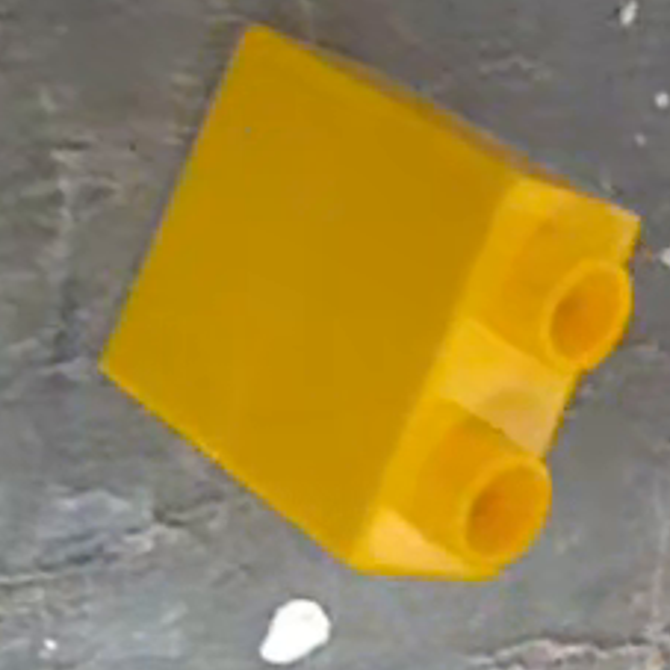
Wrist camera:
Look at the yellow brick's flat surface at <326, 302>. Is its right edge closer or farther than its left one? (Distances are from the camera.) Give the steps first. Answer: Normal (right, down, forward): (-0.76, -0.19, -0.62)
Result: closer
